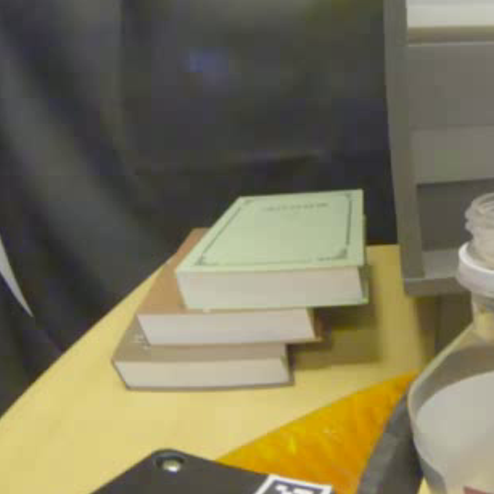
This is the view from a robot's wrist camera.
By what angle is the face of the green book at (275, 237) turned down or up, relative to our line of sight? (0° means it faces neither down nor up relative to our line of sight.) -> up by 70°
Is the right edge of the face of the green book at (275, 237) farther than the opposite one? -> no
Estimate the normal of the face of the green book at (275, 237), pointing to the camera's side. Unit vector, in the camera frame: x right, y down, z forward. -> x=-0.15, y=-0.92, z=-0.36
